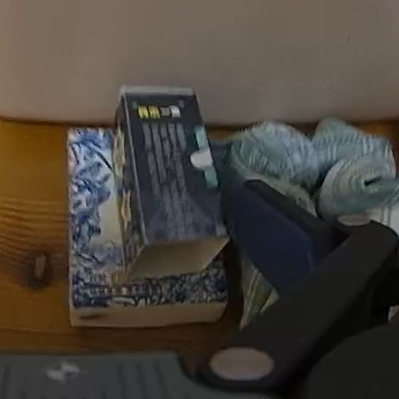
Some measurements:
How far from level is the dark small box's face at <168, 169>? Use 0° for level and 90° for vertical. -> 2°
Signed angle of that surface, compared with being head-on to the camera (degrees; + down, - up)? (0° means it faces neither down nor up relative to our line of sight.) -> -32
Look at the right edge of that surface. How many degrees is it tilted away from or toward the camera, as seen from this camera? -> 12° away from the camera
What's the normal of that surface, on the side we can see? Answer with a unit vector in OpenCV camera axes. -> x=0.22, y=-0.47, z=-0.85
